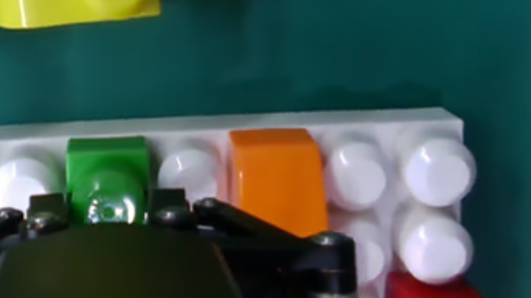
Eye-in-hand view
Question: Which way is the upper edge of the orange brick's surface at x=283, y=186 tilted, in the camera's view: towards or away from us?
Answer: towards

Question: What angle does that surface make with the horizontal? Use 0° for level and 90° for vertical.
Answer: 5 deg

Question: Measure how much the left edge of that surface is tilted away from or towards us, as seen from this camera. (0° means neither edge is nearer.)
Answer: towards by 12 deg

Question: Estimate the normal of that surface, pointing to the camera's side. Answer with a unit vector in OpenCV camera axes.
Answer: (0.18, 0.25, -0.95)

